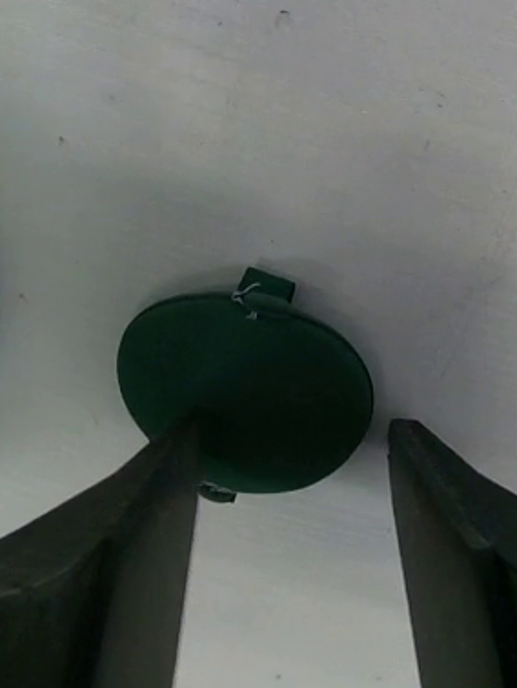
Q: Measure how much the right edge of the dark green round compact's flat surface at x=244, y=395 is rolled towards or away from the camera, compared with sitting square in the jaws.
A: towards the camera by 9 degrees
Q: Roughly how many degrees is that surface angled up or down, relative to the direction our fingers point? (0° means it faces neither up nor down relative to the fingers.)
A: up by 18 degrees
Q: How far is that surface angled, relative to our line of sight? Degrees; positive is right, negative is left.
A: -16
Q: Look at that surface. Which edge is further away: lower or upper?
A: the lower edge
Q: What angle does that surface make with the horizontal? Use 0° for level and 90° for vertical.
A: 0 degrees
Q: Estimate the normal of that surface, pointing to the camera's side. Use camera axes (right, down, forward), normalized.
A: (-0.21, 0.52, -0.83)
